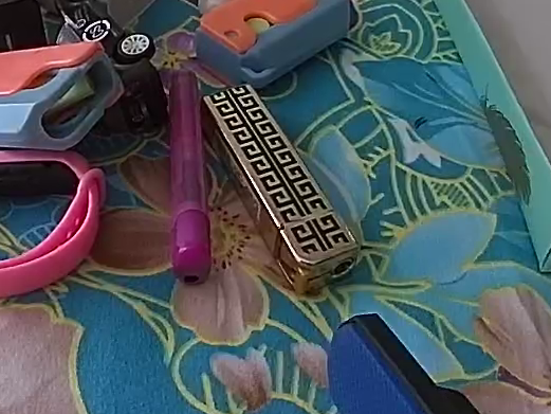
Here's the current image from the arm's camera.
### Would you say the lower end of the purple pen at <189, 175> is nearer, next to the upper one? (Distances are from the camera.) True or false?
true

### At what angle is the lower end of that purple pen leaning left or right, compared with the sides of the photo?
right by 4 deg

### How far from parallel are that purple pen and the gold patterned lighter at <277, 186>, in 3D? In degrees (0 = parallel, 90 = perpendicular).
18 deg

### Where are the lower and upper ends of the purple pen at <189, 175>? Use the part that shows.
<195, 282> and <180, 69>

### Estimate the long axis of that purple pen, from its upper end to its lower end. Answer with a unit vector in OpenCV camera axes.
[0.14, 0.79, -0.60]

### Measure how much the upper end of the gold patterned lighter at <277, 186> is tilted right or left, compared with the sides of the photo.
left by 31 deg

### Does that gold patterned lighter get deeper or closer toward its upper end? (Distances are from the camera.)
deeper

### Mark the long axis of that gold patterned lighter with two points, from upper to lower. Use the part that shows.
<216, 89> and <335, 284>

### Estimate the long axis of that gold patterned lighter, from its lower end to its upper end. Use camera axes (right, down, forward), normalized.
[-0.43, -0.72, 0.54]

